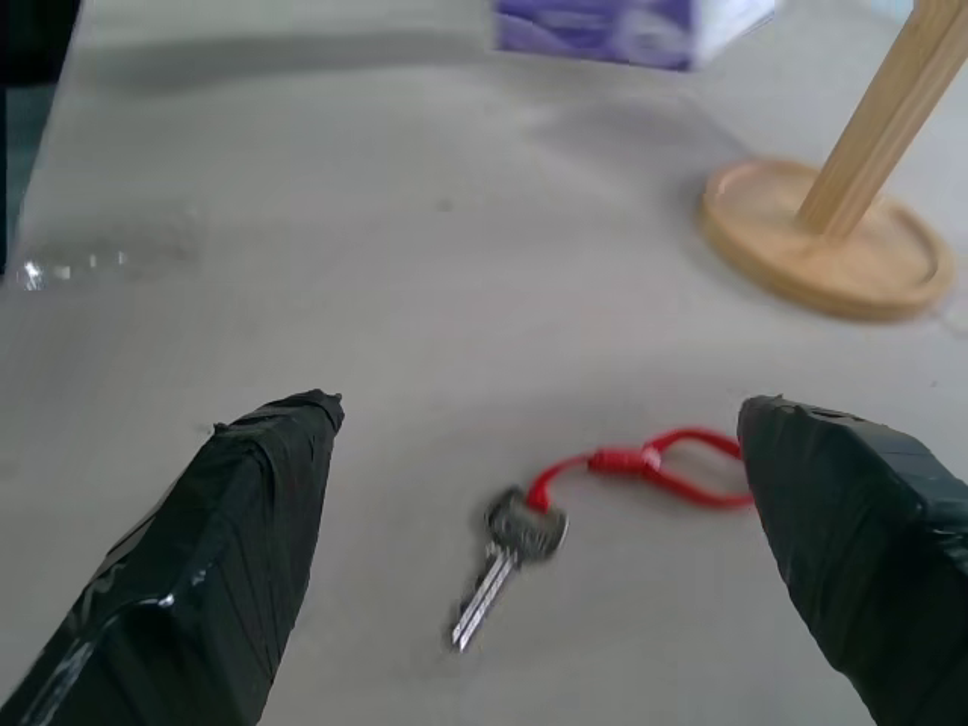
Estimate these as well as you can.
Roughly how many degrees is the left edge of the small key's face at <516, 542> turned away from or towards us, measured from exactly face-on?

Towards us by 5 degrees

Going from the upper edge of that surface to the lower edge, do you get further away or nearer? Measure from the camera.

Nearer

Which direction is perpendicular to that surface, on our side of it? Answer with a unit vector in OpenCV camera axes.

[0.04, -0.63, -0.78]

